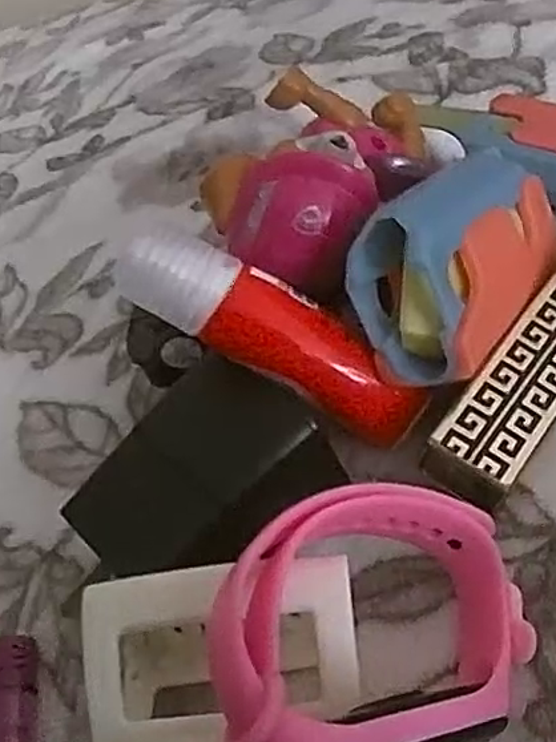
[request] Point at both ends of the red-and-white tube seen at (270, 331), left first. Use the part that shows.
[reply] (127, 245) and (412, 424)
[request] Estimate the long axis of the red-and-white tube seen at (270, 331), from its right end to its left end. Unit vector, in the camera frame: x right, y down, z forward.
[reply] (-0.83, -0.55, -0.06)
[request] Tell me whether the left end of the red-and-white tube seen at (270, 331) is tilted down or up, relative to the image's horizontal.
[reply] up
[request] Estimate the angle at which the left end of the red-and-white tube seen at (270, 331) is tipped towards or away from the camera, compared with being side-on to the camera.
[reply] towards by 1°
